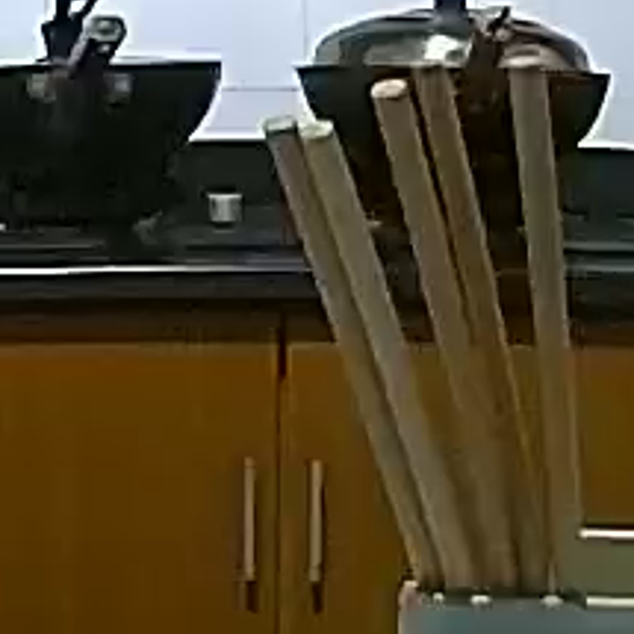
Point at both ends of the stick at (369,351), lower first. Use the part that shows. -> (437,591) and (295,114)
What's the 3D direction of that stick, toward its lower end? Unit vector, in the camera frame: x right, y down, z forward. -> x=0.26, y=0.84, z=0.48
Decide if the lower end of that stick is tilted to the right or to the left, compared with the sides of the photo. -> right
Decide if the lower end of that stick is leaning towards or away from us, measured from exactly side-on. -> away
